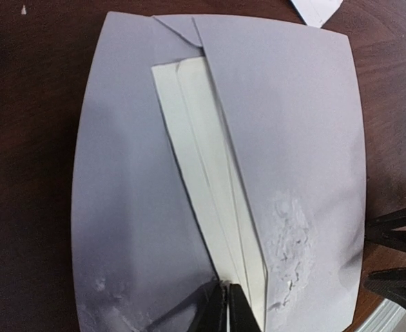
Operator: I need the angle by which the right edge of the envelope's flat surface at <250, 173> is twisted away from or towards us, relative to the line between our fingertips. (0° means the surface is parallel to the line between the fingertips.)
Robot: Away by 25 deg
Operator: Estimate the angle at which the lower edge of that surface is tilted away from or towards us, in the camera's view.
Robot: Away by 8 deg
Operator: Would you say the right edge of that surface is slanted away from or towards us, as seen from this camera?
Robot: Away
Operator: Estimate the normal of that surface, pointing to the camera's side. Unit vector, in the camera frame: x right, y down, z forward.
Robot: (0.32, 0.09, -0.94)
